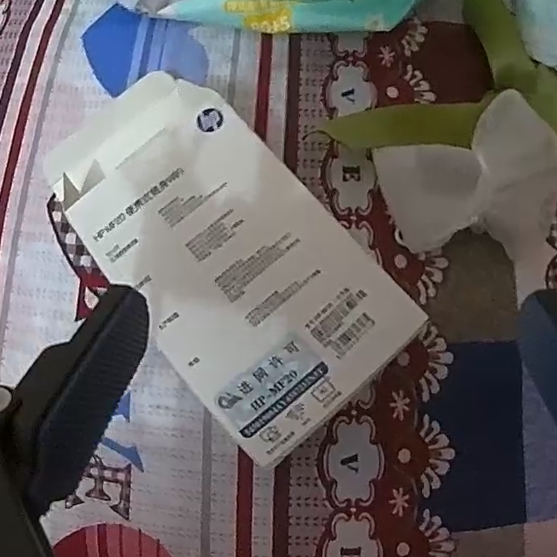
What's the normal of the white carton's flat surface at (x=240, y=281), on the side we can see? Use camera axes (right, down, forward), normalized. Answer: (0.00, -0.33, -0.94)
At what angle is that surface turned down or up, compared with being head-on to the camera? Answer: 19 deg up
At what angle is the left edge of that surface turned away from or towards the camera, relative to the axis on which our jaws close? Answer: 4 deg towards
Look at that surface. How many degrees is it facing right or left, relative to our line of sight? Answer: 4 deg left
